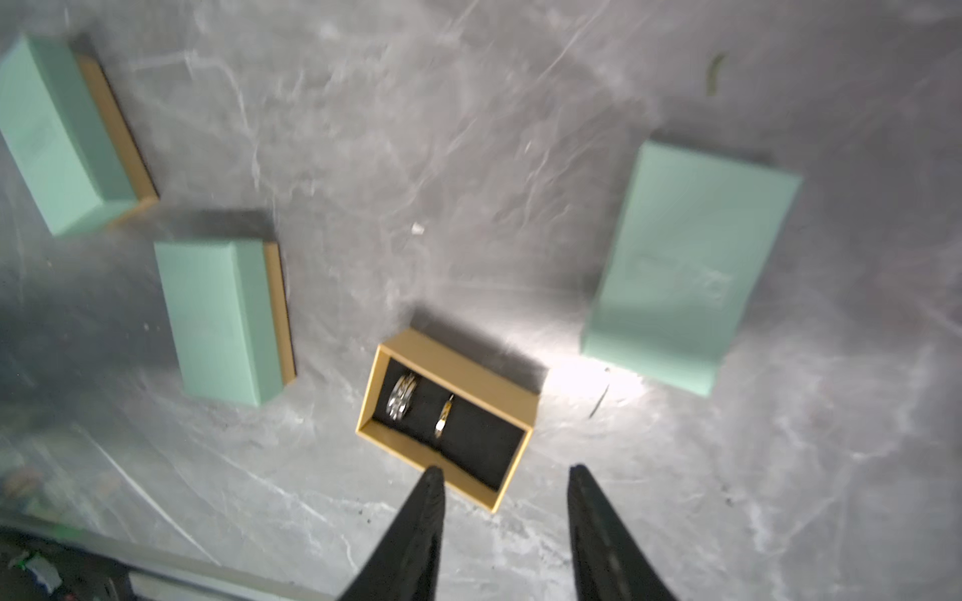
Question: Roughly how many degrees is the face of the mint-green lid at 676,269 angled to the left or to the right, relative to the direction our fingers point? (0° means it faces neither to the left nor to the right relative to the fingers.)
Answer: left by 14 deg

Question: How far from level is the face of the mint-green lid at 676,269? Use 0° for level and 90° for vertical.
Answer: 2 deg

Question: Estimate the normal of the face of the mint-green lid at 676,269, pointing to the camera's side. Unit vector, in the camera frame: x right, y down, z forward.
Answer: (-0.28, 0.20, -0.94)

